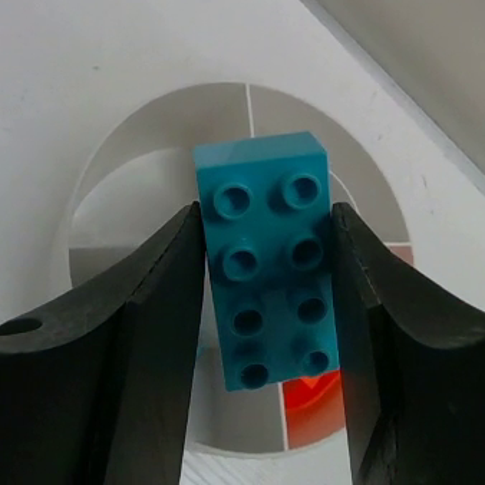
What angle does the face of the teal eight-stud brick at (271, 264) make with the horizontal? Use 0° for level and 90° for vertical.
42°.
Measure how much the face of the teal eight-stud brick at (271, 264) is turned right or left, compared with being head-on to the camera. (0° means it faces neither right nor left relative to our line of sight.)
9° right.
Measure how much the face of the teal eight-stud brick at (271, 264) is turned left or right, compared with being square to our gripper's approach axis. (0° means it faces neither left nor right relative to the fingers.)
13° right.
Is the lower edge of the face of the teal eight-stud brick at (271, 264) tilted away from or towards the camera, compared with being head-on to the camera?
Away from the camera.
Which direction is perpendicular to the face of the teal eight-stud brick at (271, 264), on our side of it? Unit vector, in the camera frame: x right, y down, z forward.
x=0.10, y=0.40, z=-0.91
